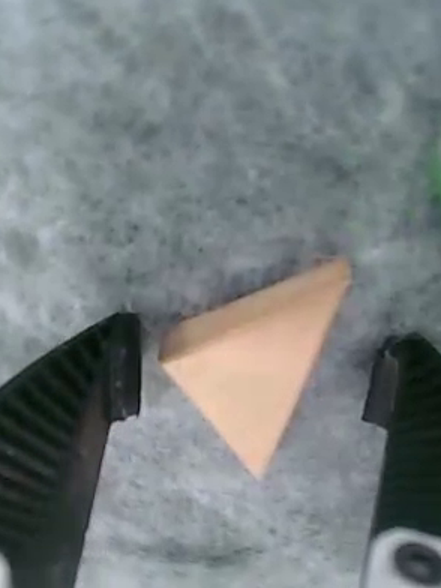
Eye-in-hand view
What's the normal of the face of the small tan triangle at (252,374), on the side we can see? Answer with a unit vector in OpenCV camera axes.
[0.04, 0.58, -0.82]

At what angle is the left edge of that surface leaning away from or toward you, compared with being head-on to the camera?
6° toward me

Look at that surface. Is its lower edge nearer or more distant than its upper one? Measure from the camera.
more distant

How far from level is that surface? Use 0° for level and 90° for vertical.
2°

